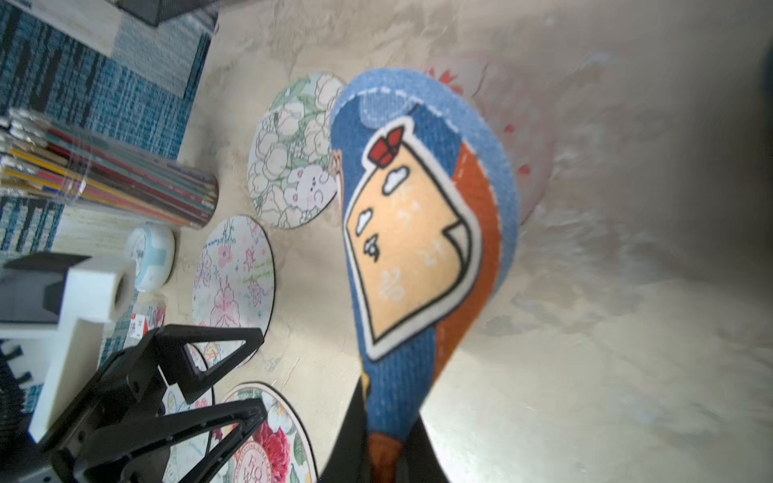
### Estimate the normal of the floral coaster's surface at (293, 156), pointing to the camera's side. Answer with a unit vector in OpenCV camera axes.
(-0.47, -0.15, -0.87)

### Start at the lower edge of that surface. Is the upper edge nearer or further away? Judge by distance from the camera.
further away

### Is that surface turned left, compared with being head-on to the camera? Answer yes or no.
yes

